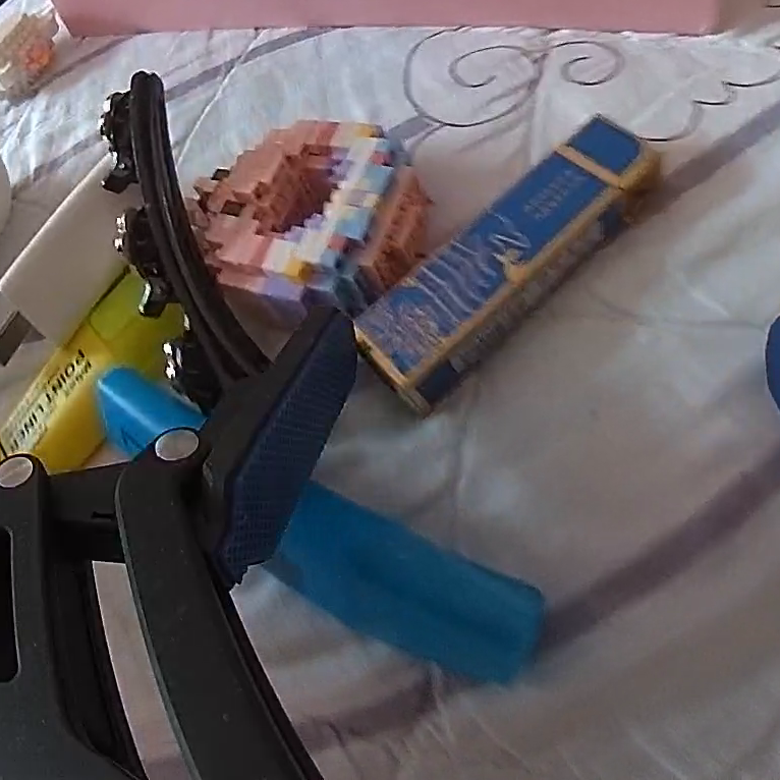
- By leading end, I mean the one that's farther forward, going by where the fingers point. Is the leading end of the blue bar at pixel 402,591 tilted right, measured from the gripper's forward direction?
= No
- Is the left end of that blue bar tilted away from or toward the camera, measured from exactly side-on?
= Away from the camera
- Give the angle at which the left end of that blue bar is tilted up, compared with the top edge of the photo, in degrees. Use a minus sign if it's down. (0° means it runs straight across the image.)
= 28
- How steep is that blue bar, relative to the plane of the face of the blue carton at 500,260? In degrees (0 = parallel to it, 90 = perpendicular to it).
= 5°
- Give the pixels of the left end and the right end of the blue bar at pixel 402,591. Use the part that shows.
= 276,515 and 536,653
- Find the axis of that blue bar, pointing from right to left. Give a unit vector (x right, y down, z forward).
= (-0.84, -0.44, 0.32)
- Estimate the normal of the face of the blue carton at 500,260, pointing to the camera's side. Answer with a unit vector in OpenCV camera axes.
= (-0.28, -0.31, -0.91)
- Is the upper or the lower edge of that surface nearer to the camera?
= The lower edge
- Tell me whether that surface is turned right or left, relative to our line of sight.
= Left
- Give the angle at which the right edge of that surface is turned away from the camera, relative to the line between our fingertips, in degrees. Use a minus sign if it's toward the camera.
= -3
